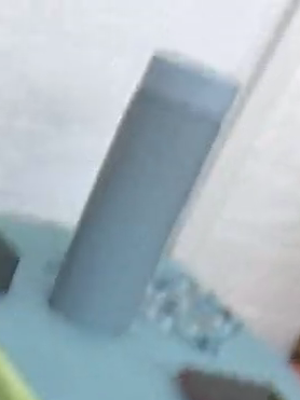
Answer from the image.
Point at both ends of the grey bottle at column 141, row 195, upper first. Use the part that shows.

column 198, row 63 and column 89, row 332

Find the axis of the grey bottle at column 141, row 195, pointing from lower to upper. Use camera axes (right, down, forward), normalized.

(0.34, -0.92, -0.17)

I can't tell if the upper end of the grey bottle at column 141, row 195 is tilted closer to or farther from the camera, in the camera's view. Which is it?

Closer.

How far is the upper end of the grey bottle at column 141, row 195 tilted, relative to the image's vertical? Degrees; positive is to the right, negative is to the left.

22

